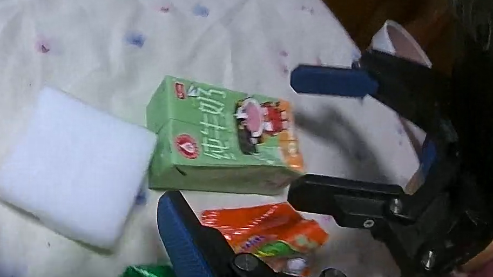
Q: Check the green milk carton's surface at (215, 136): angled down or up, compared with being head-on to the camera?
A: up
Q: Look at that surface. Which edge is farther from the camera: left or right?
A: right
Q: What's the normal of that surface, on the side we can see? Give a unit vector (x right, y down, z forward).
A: (0.60, -0.41, -0.69)
